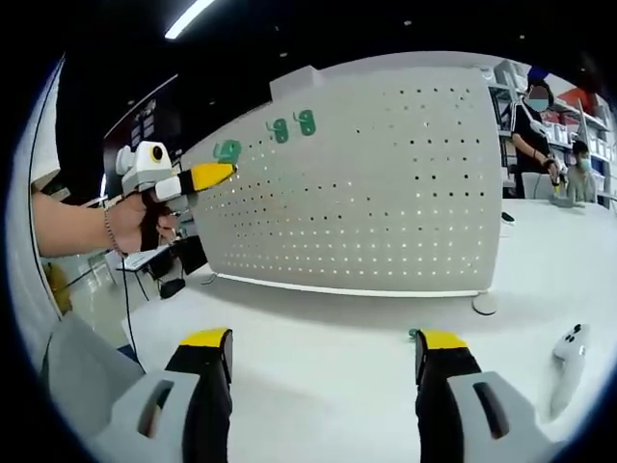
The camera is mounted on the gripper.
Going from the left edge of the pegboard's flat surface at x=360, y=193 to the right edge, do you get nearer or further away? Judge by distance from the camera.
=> Nearer.
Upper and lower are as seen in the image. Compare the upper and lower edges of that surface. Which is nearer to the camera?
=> The upper edge.
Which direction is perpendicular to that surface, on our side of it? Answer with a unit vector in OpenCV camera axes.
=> (-0.45, 0.35, -0.82)
